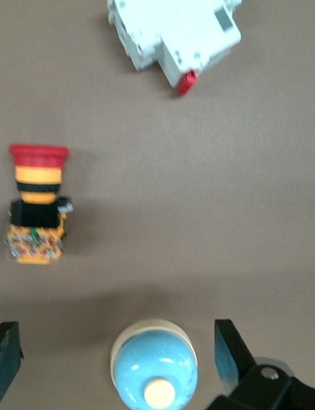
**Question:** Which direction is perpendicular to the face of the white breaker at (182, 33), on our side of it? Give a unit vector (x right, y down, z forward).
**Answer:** x=0.13, y=0.05, z=-0.99

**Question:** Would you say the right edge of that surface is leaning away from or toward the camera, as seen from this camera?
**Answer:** Away from the camera.

